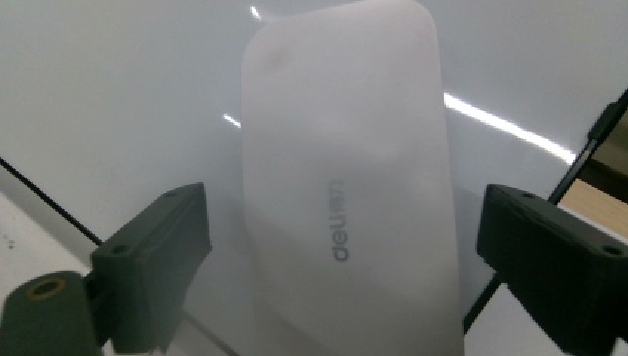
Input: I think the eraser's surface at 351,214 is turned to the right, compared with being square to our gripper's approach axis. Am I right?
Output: no
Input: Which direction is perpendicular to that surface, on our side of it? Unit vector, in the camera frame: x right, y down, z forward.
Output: (-0.24, 0.01, -0.97)
